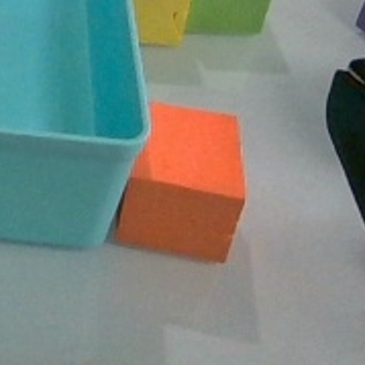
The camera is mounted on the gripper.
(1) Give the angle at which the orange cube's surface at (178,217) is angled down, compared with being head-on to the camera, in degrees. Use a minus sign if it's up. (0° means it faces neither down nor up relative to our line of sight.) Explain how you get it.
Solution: Normal (right, down, forward): x=0.00, y=0.77, z=-0.64
Result: 53
